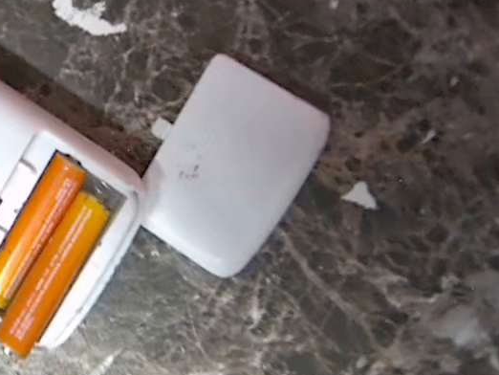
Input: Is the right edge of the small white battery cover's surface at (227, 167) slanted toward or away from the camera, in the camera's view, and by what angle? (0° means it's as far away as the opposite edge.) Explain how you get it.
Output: Normal (right, down, forward): x=0.10, y=0.17, z=-0.98
Result: 4 degrees away.
